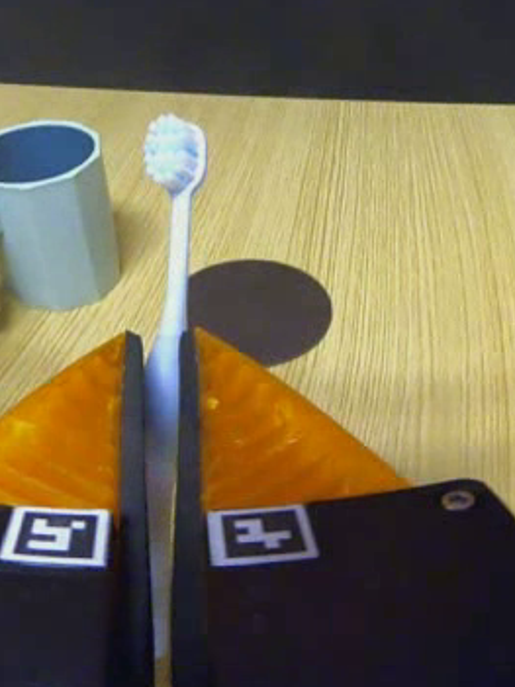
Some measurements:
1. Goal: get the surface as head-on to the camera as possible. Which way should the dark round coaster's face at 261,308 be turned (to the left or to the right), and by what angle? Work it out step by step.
Normal (right, down, forward): [-0.02, -0.62, -0.78]
Result: turn it 2 degrees right
